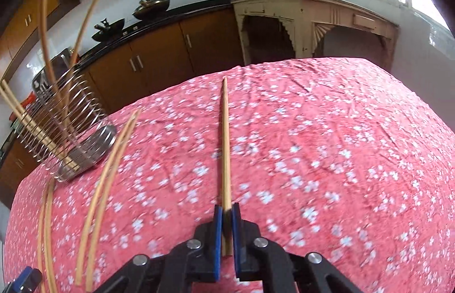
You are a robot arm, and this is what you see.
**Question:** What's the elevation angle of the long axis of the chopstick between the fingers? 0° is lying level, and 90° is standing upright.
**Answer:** 1°

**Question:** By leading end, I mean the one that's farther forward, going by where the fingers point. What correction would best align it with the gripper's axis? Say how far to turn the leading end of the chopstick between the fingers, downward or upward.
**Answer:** Turn it down by 37°

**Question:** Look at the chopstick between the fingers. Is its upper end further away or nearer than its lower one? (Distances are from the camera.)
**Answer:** Further away

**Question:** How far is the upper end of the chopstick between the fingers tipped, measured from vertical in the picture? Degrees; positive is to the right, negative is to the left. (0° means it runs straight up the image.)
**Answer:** -1

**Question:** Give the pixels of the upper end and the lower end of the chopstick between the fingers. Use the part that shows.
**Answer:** (225, 77) and (227, 255)

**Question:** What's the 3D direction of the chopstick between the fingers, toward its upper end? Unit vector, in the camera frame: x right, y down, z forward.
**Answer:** x=-0.01, y=-0.71, z=0.71

